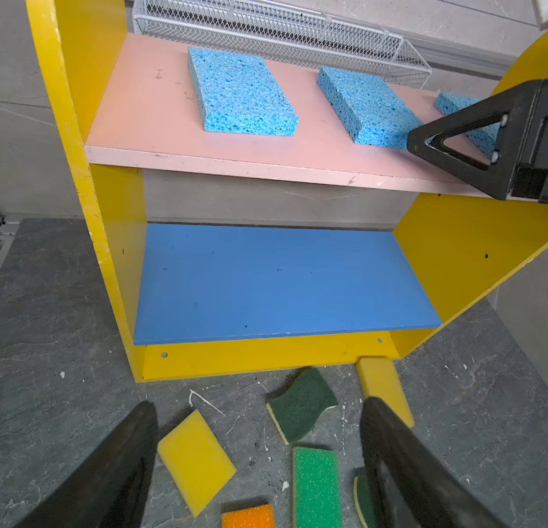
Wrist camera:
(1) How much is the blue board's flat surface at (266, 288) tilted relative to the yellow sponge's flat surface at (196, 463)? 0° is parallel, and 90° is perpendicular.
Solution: 1 deg
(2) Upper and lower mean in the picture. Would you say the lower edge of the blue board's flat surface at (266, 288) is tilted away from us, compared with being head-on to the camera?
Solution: no
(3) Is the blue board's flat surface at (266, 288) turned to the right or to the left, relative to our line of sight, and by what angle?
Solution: to the right by 15 deg
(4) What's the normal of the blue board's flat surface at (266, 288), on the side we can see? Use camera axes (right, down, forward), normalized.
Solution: x=0.23, y=-0.62, z=-0.75
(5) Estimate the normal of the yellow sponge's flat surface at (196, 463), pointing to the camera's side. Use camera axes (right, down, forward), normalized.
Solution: x=0.24, y=-0.63, z=-0.74
